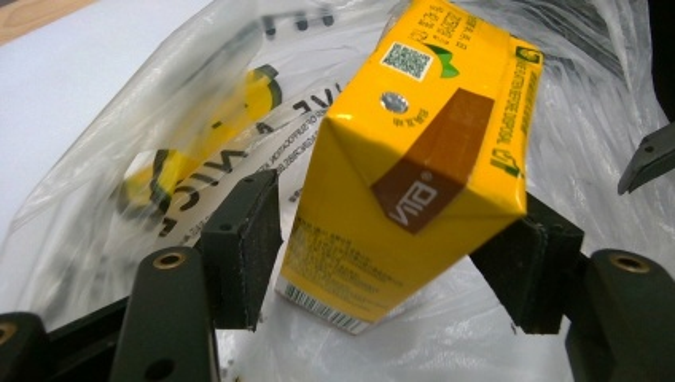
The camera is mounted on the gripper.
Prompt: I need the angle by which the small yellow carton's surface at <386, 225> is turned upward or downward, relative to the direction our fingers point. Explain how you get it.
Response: Normal (right, down, forward): (-0.39, 0.69, -0.61)
Fingers: (0.00, -0.30, 0.95)
Result: Down by 31 degrees

